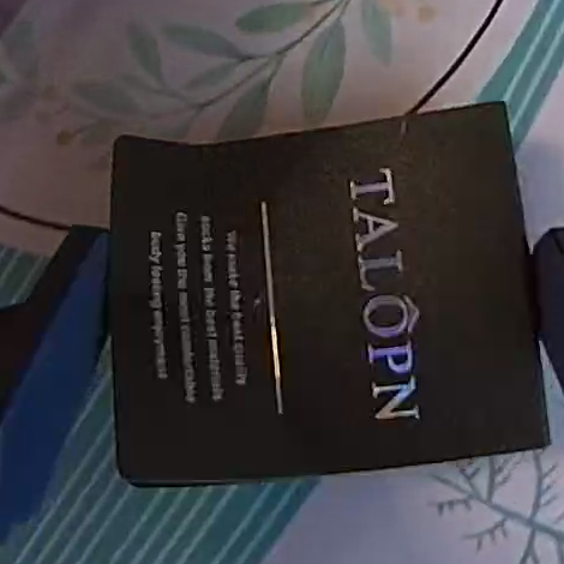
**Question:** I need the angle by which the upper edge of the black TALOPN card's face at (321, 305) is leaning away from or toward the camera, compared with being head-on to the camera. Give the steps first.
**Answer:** Normal (right, down, forward): [-0.12, -0.15, -0.98]
Result: Away by 7 degrees

